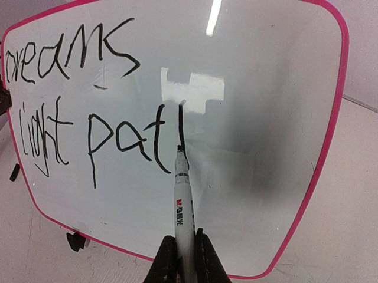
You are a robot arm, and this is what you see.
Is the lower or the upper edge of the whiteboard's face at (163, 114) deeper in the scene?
the lower edge
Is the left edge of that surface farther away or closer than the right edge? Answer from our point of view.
farther away
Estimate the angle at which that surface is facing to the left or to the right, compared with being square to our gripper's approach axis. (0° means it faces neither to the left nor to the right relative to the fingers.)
to the left by 14°
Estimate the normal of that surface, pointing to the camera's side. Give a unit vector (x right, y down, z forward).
(-0.22, 0.37, -0.90)
